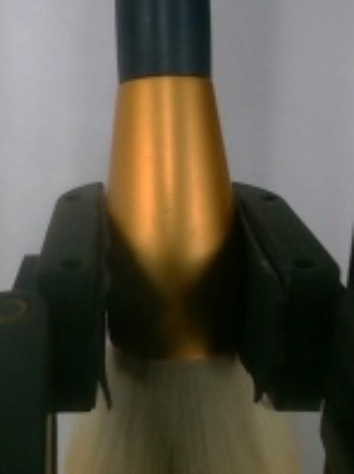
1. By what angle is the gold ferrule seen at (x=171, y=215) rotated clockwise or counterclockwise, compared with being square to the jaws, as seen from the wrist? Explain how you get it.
Ends: upper (x=167, y=76); lower (x=175, y=358)
Axis, lower to upper (right, down, forward): x=-0.02, y=-0.99, z=-0.14
Fingers: x=-0.11, y=-0.38, z=0.92
Result: 2° CCW
